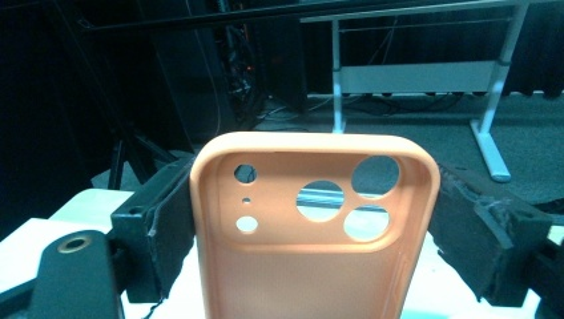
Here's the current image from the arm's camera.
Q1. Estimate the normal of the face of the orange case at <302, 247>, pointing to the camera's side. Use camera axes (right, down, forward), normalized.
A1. [0.00, 0.31, -0.95]

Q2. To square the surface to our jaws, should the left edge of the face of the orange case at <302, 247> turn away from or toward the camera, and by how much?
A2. 0 degrees

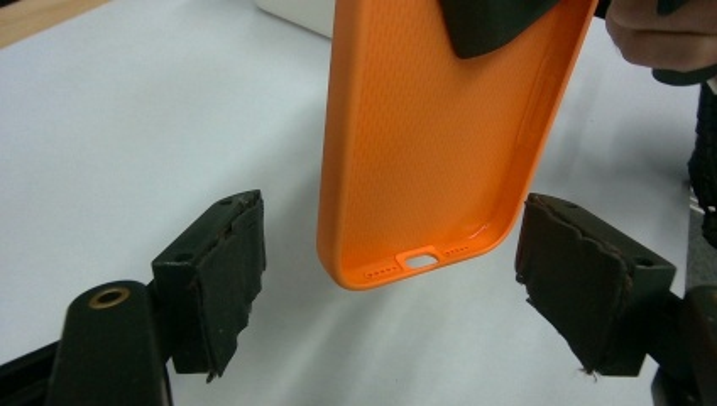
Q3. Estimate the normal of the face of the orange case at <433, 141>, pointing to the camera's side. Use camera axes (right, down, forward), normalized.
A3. [0.46, 0.47, -0.75]

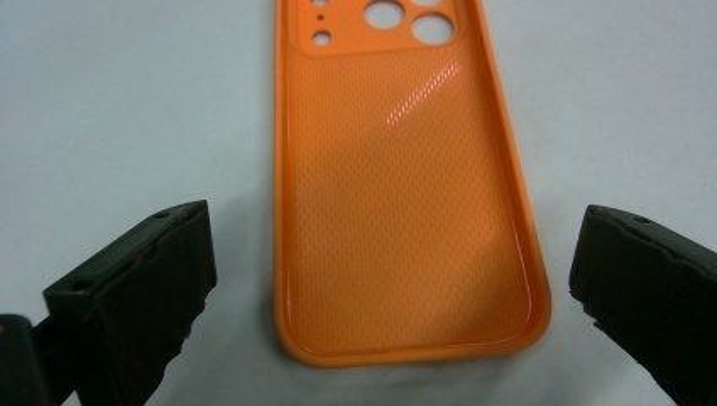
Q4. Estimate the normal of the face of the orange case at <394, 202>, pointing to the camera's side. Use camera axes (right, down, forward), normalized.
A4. [-0.03, -0.35, -0.94]

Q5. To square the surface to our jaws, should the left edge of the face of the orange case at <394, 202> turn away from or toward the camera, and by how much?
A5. turn it toward the camera by 2 degrees

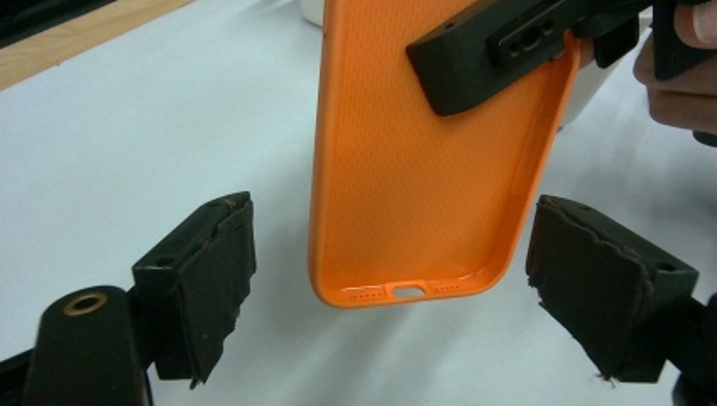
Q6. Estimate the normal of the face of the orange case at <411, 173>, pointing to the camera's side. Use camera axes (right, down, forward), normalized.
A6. [0.25, 0.44, -0.86]

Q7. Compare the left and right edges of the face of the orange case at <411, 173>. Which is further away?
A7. right

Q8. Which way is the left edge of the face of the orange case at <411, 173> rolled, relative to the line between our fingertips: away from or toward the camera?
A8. toward

